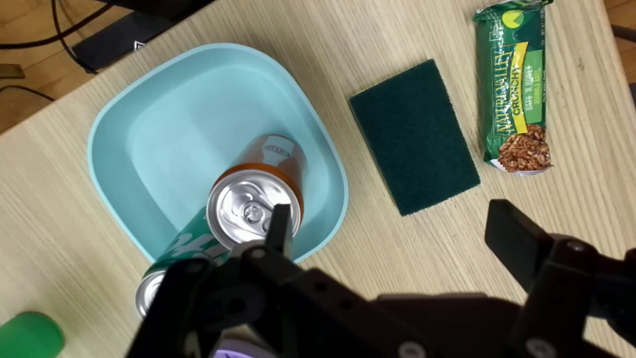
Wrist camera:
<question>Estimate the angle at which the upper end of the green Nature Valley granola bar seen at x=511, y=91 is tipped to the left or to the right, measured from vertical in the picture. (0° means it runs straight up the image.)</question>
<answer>2 deg to the left.</answer>
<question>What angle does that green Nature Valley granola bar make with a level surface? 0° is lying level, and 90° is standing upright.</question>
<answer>0 deg.</answer>
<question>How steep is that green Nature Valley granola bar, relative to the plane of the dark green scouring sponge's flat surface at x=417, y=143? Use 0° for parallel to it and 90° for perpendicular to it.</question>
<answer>1 deg.</answer>
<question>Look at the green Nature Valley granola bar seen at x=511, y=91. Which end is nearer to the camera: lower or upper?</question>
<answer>The upper end.</answer>
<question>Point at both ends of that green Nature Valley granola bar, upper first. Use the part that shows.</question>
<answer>x=507, y=1 and x=515, y=175</answer>
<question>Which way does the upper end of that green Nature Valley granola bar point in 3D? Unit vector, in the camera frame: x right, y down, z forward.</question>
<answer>x=-0.20, y=-0.93, z=-0.30</answer>
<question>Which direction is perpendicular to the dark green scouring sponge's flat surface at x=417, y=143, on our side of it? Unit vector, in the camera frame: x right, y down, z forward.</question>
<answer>x=-0.02, y=0.29, z=-0.96</answer>
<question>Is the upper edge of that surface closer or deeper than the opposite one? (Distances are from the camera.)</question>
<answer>Closer.</answer>
